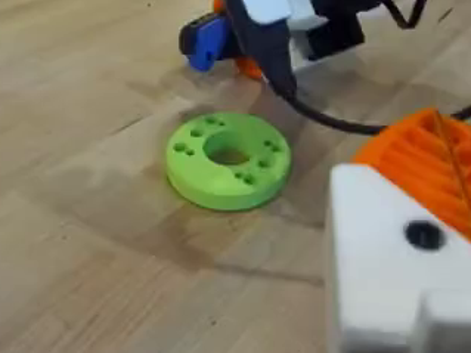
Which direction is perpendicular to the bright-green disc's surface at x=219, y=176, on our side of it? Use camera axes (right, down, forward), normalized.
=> (0.05, -0.70, -0.71)
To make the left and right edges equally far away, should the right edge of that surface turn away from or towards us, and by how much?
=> Turn it towards us by 2°.
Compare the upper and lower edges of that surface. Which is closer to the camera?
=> Lower.
